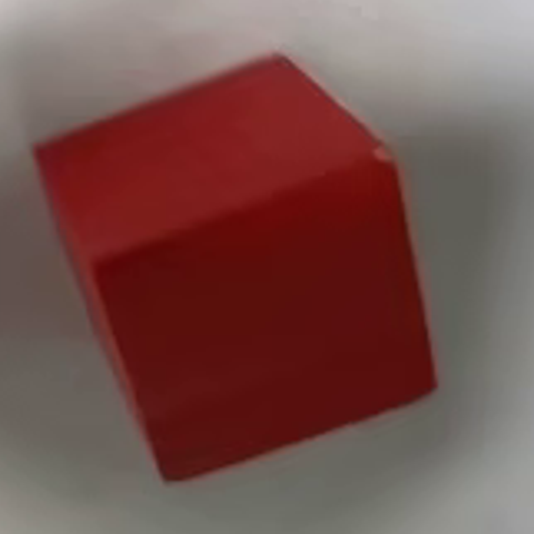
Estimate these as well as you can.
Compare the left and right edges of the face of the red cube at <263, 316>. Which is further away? the right edge
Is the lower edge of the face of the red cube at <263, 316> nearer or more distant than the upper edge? more distant
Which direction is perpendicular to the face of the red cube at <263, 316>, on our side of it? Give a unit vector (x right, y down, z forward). [0.30, 0.46, -0.84]
